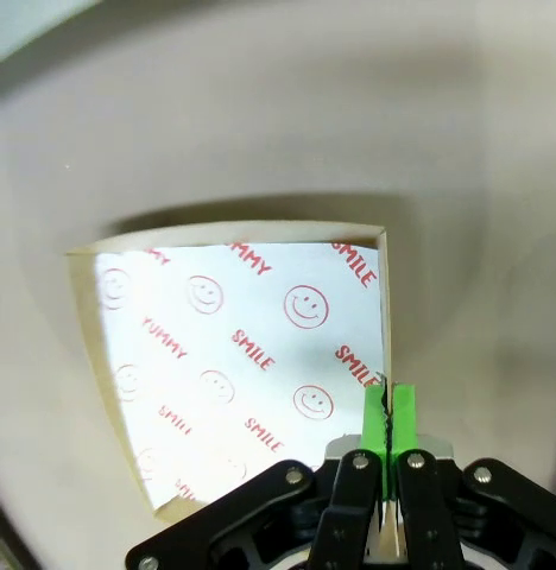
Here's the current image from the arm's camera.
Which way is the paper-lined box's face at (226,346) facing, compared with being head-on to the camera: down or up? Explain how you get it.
Normal (right, down, forward): (-0.29, 0.25, -0.93)
Result: down

